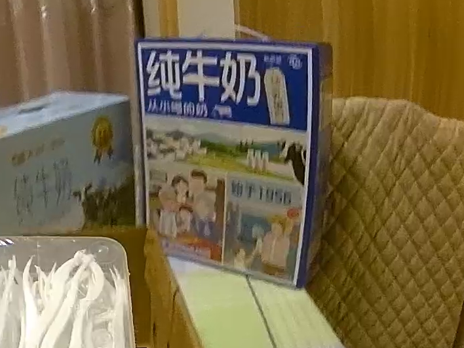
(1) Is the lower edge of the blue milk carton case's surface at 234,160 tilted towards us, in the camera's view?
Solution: nope
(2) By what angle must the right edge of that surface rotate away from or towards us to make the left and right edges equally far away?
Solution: turn it away from us by 22°
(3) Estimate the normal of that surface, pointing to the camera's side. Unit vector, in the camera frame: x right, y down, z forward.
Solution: x=-0.37, y=0.26, z=-0.89
